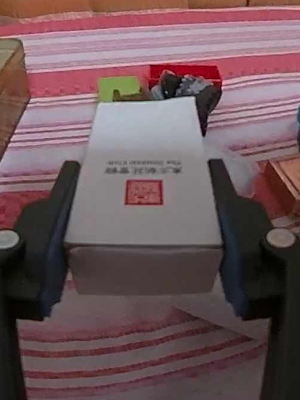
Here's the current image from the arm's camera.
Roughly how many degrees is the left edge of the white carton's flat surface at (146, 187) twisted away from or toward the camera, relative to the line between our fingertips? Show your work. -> Normal (right, down, forward): [-0.01, -0.70, -0.71]
Line between the fingertips: [1.00, 0.00, 0.03]
Result: Away by 2°.
